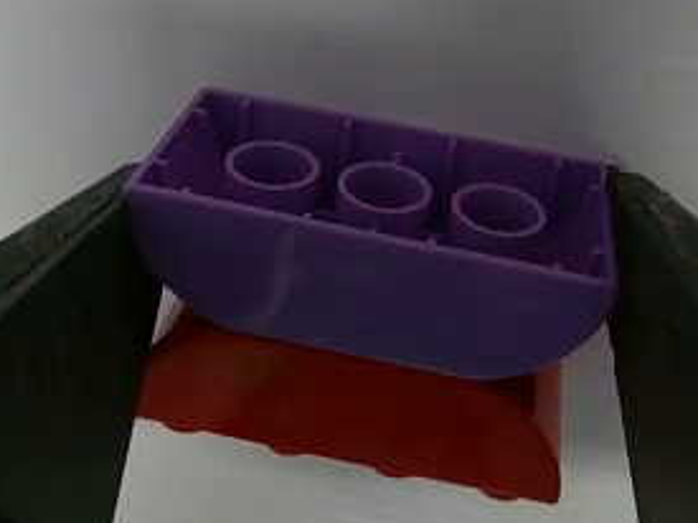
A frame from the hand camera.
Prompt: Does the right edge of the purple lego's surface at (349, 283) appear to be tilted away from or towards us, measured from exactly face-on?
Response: Towards us

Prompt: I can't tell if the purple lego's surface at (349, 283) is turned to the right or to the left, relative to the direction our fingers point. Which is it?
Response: To the left

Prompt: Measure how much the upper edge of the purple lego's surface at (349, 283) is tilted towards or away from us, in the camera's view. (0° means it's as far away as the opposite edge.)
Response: Towards us by 43°

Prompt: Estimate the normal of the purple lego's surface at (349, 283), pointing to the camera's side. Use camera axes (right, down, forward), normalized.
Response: [-0.20, 0.66, -0.73]

